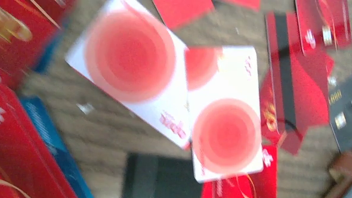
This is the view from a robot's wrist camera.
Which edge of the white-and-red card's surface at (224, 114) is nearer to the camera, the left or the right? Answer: left
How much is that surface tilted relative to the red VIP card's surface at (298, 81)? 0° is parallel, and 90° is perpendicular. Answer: 0°
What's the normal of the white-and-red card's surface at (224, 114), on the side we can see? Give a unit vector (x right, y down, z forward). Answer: x=0.35, y=-0.12, z=-0.93
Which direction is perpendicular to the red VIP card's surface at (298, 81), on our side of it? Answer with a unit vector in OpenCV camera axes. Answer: x=0.35, y=-0.12, z=-0.93
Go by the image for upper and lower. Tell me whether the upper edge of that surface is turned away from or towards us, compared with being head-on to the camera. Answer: away
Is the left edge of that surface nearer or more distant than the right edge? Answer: nearer
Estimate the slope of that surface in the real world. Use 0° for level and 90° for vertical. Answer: 0°
